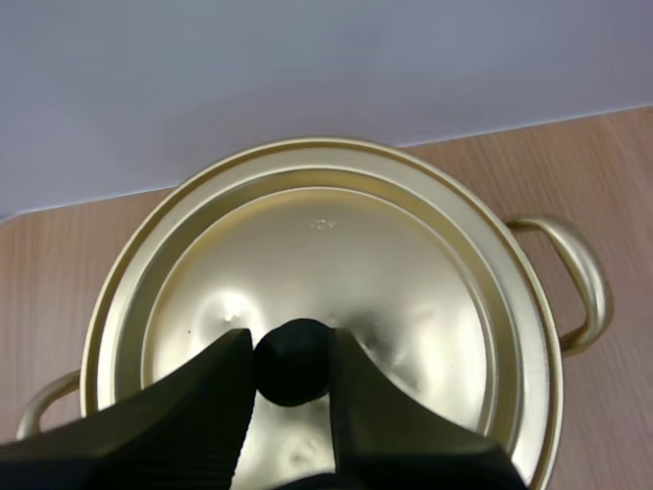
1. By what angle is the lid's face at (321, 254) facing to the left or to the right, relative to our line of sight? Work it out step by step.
Normal (right, down, forward): [-0.14, -0.20, -0.97]
Result: left by 9°
